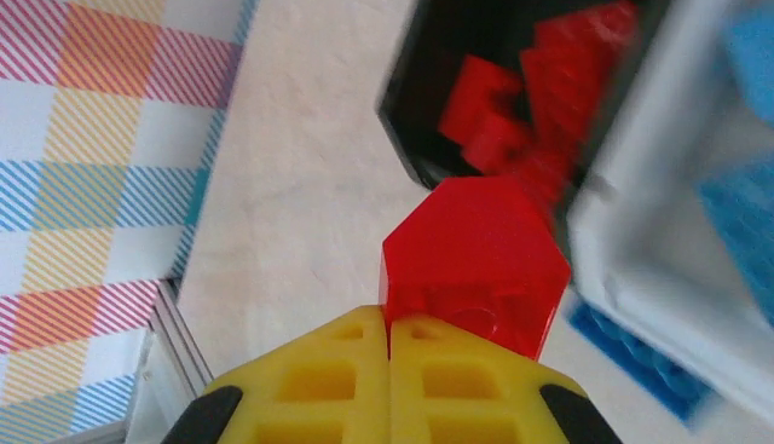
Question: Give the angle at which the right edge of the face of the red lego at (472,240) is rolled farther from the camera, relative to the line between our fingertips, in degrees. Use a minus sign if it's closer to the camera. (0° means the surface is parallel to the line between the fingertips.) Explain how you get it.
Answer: Normal (right, down, forward): (0.06, -0.79, -0.61)
Line between the fingertips: (1.00, -0.01, 0.00)
Result: 4

